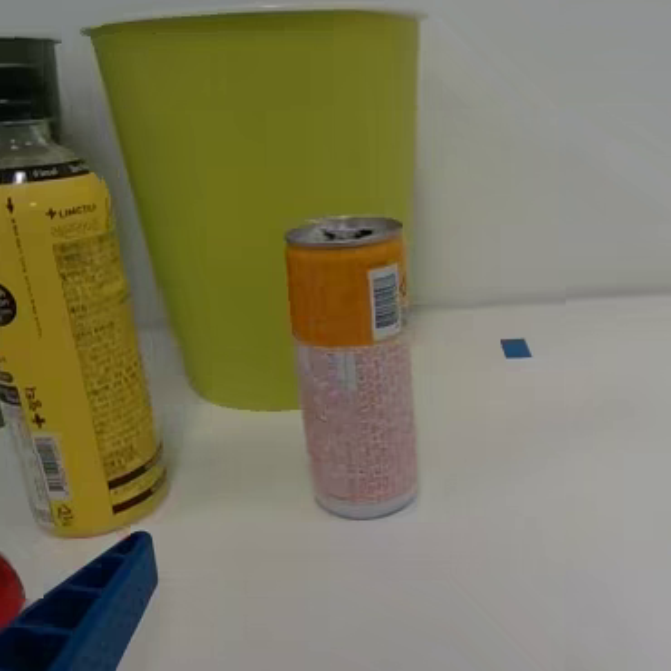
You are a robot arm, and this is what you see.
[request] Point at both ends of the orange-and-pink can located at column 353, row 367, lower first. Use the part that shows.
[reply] column 373, row 519 and column 335, row 217
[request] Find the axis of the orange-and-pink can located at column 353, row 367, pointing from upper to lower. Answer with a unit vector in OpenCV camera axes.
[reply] [0.12, 0.93, 0.35]
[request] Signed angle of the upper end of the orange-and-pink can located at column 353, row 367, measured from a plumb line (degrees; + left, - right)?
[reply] 2
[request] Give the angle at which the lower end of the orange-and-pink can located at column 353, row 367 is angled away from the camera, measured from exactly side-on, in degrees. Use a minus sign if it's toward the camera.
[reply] 24
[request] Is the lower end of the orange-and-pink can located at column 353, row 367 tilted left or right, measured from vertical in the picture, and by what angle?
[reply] 7 deg right
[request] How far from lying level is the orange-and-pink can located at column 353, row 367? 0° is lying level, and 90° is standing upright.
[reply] 88 deg
